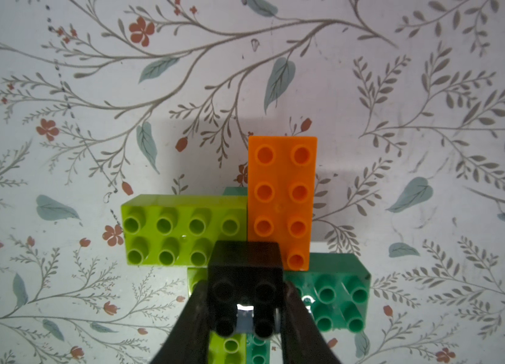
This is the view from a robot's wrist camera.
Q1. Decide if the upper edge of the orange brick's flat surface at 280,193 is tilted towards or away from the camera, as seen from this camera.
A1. Towards.

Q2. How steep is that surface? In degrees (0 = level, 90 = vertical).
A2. 2°.

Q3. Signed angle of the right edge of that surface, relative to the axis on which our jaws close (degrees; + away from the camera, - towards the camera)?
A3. -1

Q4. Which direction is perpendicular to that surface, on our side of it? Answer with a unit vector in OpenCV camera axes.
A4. (0.00, 0.16, -0.99)

